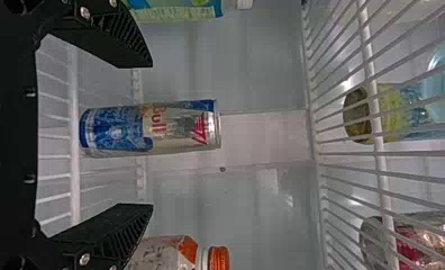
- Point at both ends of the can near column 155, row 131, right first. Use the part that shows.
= column 220, row 128 and column 79, row 135
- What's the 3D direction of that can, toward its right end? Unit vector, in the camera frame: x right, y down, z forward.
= (1.00, -0.05, -0.07)
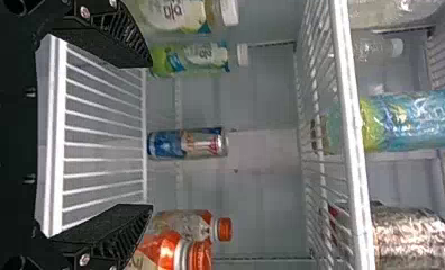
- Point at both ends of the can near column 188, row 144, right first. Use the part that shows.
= column 227, row 141 and column 147, row 146
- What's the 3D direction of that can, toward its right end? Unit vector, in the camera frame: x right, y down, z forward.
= (0.98, -0.06, -0.21)
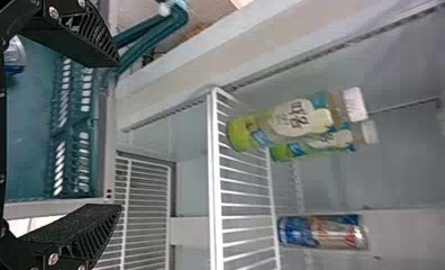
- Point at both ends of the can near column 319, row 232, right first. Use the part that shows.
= column 365, row 234 and column 278, row 231
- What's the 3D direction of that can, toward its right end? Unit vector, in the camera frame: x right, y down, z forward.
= (0.81, -0.21, -0.56)
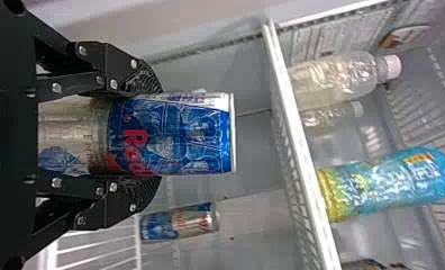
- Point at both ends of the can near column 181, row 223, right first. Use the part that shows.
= column 219, row 217 and column 140, row 230
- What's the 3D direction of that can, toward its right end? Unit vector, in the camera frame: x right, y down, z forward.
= (0.97, -0.19, -0.16)
